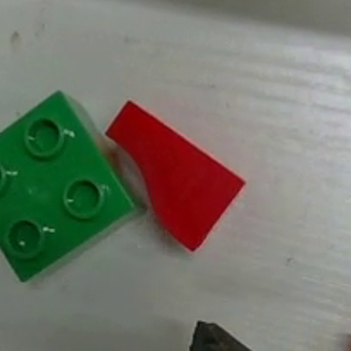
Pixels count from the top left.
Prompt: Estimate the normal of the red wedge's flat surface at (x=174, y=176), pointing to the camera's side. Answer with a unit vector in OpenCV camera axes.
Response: (-0.12, -0.07, -0.99)

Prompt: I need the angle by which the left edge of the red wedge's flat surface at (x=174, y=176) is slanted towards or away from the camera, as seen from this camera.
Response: 7 degrees away.

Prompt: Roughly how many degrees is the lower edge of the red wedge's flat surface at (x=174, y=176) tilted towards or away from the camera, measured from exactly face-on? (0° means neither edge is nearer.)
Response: 4 degrees towards.

